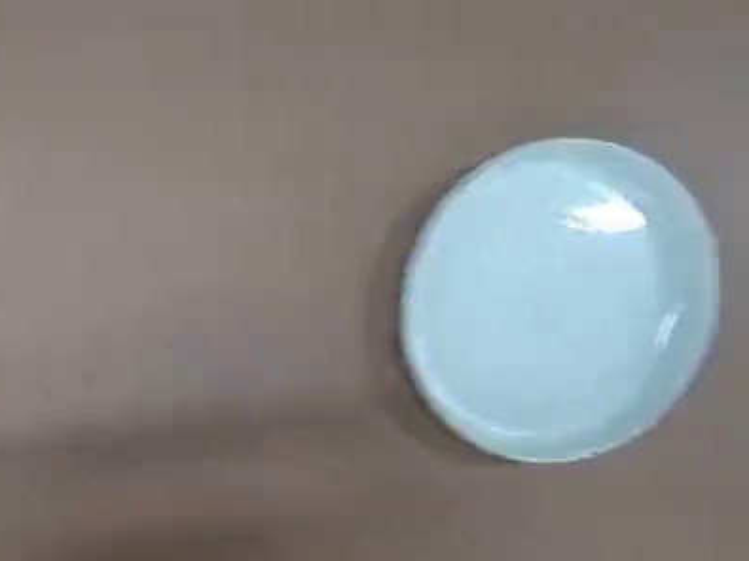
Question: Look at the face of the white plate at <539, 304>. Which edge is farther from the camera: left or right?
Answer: right

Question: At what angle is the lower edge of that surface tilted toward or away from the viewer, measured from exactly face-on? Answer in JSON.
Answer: {"direction": "toward", "degrees": 1}

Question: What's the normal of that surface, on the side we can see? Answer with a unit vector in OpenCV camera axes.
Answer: [0.33, -0.07, -0.94]

